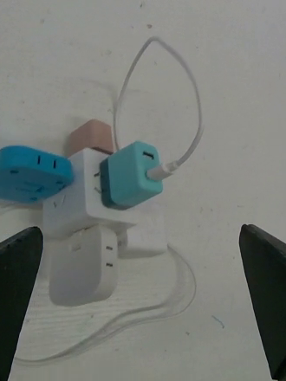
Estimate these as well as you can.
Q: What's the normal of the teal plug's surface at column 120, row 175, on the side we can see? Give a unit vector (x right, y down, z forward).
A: [-0.70, -0.15, -0.70]
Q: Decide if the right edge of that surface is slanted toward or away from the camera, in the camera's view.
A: toward the camera
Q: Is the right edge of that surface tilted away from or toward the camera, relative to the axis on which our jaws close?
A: toward the camera
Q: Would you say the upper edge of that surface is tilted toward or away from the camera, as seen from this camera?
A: away from the camera
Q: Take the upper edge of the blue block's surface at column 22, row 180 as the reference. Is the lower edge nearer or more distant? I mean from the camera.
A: more distant
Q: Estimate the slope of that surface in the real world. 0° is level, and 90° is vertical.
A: 73 deg
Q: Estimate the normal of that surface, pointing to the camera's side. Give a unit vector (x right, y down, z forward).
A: [0.09, 0.92, -0.38]
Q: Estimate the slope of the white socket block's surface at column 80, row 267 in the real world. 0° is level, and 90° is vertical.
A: 70 deg
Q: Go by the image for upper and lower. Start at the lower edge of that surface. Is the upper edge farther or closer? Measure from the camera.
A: farther
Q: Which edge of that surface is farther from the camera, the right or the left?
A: the left edge
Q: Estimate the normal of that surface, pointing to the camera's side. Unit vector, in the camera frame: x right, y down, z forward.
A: [-0.67, -0.26, -0.69]
